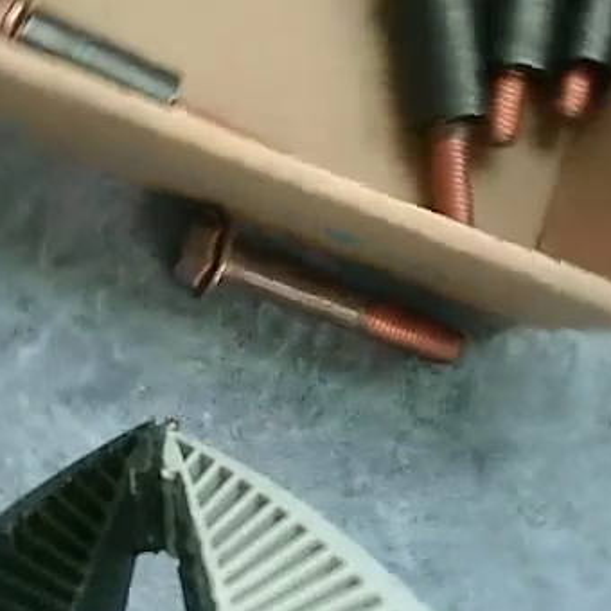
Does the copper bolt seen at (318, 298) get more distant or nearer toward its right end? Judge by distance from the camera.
More distant.

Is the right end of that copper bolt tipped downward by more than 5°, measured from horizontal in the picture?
Yep.

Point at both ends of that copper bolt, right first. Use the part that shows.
(460, 353) and (183, 246)

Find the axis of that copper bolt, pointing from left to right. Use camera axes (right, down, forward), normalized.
[0.88, 0.34, 0.33]

